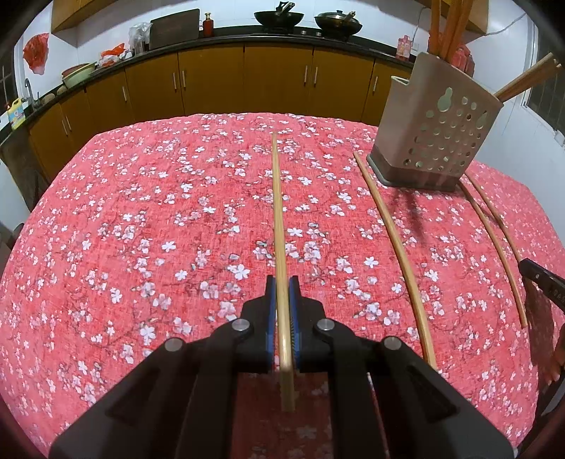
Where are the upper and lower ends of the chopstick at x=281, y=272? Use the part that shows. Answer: x=275, y=131 and x=288, y=411
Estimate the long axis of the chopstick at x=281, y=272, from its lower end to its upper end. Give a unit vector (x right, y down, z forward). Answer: x=-0.04, y=-0.73, z=0.68
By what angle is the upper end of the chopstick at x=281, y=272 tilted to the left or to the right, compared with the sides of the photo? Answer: Left by 3 degrees
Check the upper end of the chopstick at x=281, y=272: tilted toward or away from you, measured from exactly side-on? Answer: Away
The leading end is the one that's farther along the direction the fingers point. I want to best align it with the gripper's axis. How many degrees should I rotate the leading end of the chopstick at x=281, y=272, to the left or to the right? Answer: Turn it right by 2 degrees
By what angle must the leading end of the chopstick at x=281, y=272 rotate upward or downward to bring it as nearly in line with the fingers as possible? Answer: Turn it down by 32 degrees
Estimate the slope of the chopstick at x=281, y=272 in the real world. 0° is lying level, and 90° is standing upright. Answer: 5 degrees
